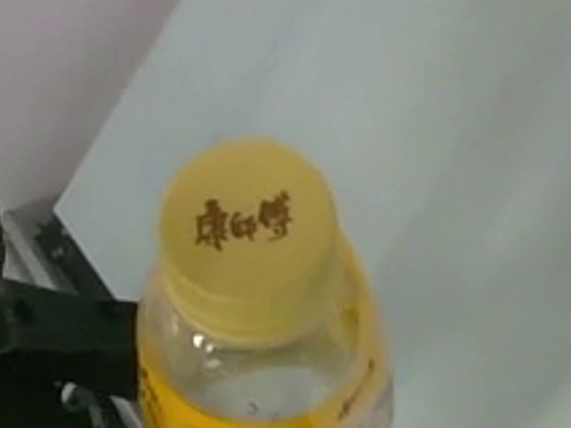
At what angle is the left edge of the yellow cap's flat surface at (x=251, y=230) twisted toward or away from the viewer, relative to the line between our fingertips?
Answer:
1° away from the viewer
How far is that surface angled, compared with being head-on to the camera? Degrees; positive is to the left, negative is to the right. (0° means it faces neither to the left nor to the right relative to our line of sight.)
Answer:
5
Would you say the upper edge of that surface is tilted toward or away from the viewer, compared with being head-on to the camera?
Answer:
away from the viewer
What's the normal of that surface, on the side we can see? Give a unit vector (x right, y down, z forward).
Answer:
[-0.06, -0.29, -0.95]
